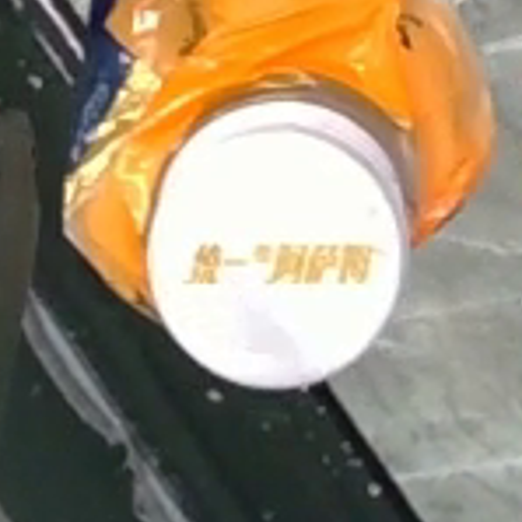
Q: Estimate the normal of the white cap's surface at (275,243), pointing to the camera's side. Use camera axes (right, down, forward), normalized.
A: [-0.04, 0.22, -0.97]
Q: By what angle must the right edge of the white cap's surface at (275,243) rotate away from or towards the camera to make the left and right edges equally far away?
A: Turn it 2° away from the camera
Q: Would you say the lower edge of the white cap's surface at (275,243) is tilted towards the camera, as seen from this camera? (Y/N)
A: N
